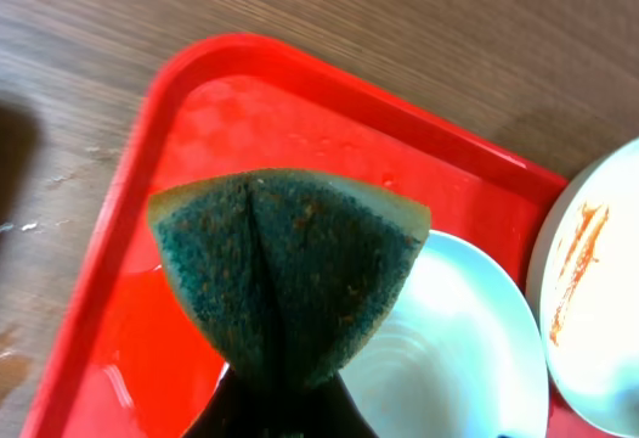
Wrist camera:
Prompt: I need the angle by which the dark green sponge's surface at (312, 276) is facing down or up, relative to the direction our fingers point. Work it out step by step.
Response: Normal (right, down, forward): (-0.06, -0.14, -0.99)
Fingers: (-0.07, -0.44, 0.90)
Result: Up by 34 degrees.

